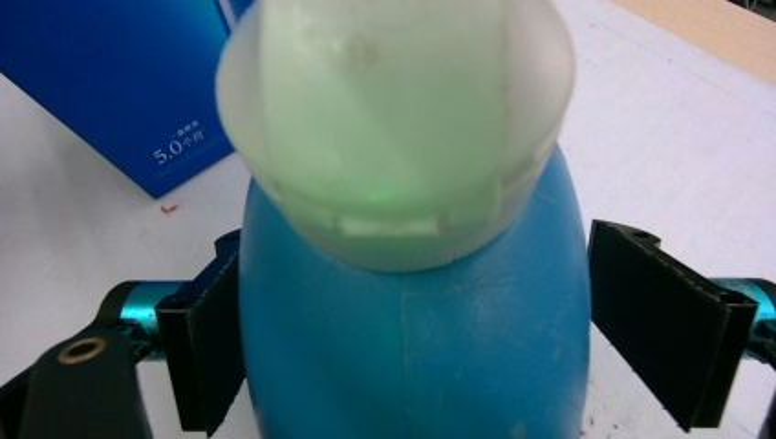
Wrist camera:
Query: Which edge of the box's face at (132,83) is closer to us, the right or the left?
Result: Left.
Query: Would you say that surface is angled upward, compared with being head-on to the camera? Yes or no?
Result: No.
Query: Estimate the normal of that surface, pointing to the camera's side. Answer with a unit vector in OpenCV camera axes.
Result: x=0.60, y=0.68, z=-0.42
